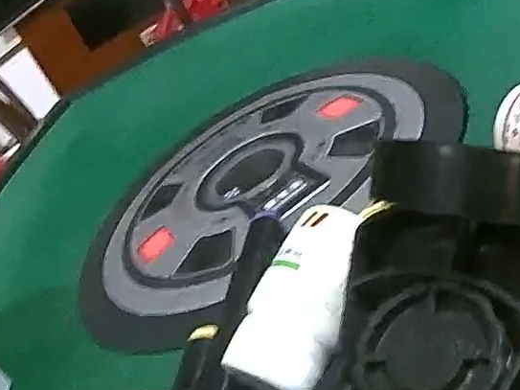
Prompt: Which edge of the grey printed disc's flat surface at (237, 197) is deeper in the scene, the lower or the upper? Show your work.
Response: Normal (right, down, forward): (-0.47, -0.75, -0.46)
Result: upper

